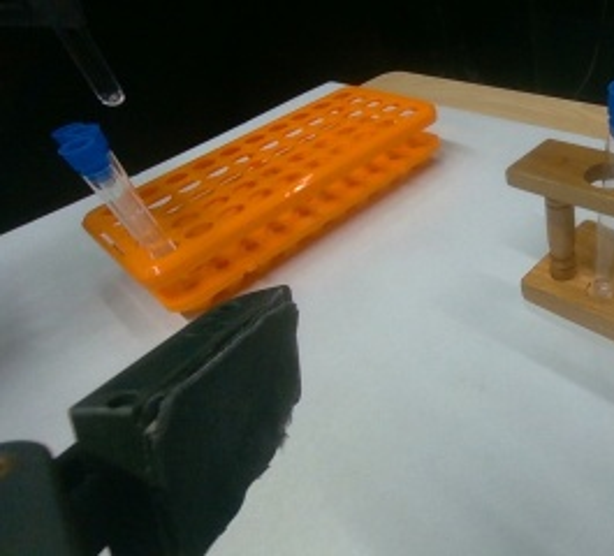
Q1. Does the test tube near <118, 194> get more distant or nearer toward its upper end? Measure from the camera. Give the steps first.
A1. Ends: upper <66, 125>; lower <162, 256>
Axis, lower to upper (right, down, forward): x=-0.32, y=-0.71, z=-0.63
Result: Nearer

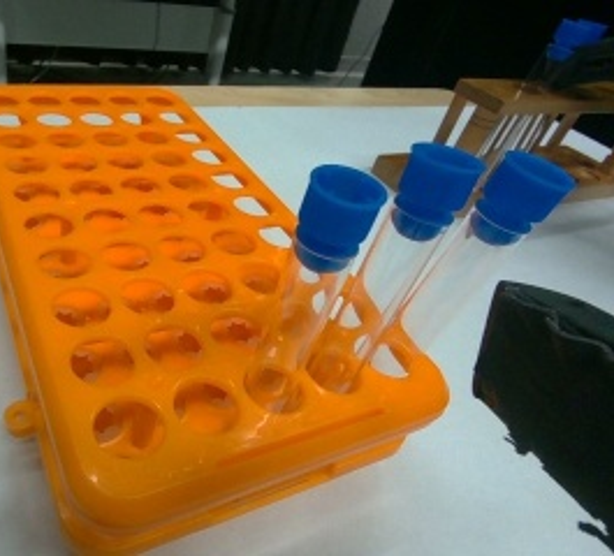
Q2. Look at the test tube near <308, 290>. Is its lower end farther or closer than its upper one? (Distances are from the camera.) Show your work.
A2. Ends: lower <264, 409>; upper <352, 169>
Axis, upper to lower (right, down, forward): x=-0.23, y=0.67, z=0.71
Result: Farther

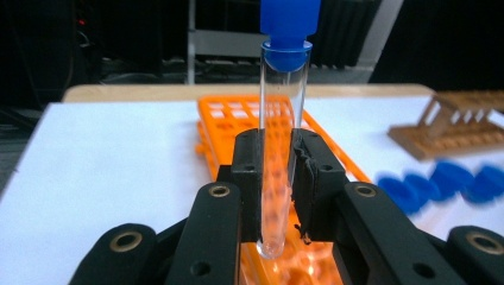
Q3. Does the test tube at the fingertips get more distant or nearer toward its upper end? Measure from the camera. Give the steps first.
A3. Ends: upper <288, 41>; lower <270, 258>
Axis, lower to upper (right, down, forward): x=0.02, y=-0.90, z=-0.43
Result: Nearer

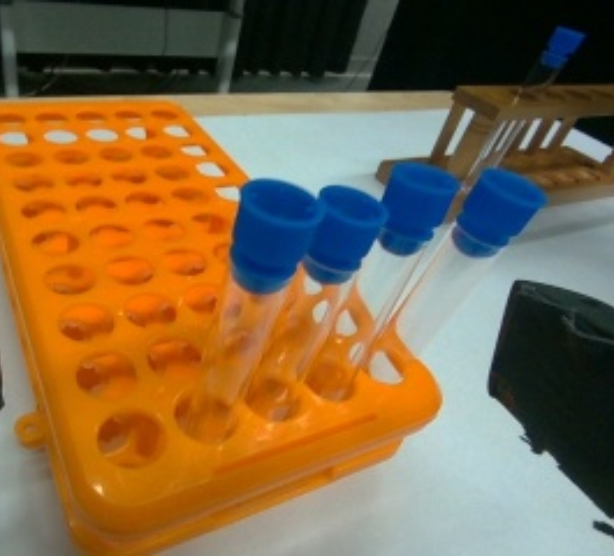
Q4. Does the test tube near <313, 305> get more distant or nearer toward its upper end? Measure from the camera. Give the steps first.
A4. Ends: upper <366, 192>; lower <261, 416>
Axis, lower to upper (right, down, forward): x=0.29, y=-0.70, z=-0.65
Result: Nearer

